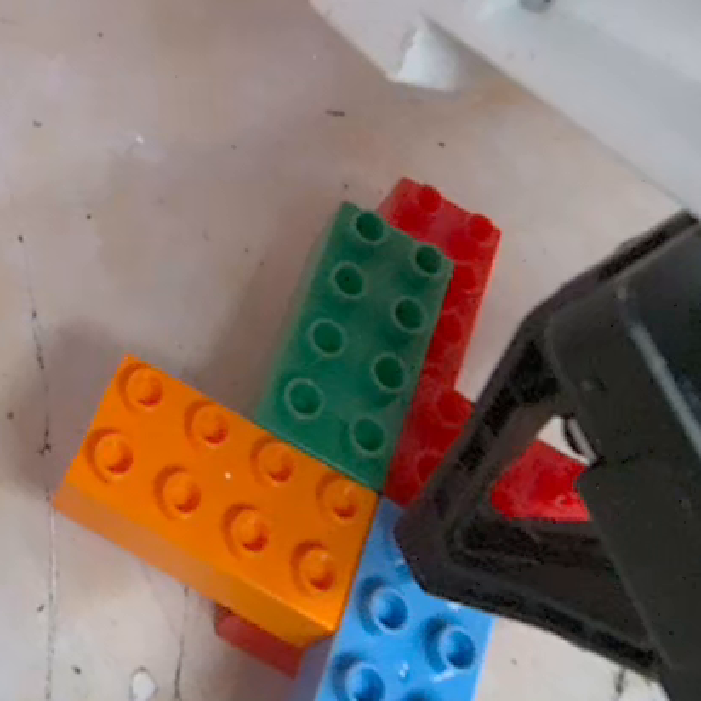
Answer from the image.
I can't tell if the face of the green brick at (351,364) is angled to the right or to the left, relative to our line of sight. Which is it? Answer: right
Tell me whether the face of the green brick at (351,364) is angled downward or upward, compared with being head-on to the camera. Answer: up
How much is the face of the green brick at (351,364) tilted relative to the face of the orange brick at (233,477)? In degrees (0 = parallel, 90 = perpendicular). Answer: 4 degrees
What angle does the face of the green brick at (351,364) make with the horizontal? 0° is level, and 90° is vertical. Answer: 5 degrees
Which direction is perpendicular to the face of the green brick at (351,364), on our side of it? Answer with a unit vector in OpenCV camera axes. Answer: [0.32, -0.43, -0.84]
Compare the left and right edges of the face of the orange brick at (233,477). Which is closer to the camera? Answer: left
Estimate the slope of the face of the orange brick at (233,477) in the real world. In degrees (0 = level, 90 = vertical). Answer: 3 degrees
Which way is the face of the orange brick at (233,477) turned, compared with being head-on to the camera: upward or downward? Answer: up
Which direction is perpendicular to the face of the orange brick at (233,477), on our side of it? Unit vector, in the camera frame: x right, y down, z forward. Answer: [0.37, -0.39, -0.84]
